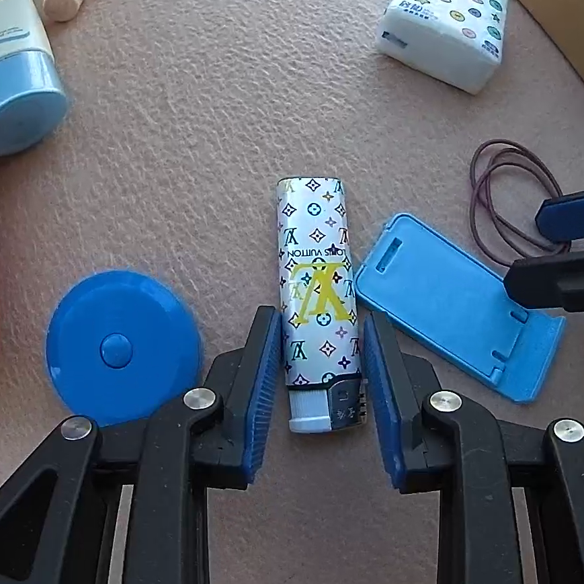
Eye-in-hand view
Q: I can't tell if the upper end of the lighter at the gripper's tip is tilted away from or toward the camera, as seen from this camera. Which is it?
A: away
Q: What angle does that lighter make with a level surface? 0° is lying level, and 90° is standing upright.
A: 0 deg
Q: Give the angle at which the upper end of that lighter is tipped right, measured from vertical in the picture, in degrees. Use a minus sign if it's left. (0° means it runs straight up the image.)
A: -4
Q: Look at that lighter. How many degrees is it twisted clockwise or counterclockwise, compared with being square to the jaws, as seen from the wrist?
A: counterclockwise by 5 deg
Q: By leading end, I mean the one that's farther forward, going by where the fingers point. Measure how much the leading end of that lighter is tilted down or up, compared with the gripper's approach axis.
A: up by 51 deg
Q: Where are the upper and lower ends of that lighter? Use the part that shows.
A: (309, 176) and (325, 432)
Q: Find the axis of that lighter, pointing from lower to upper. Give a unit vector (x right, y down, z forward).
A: (-0.04, -0.98, 0.21)
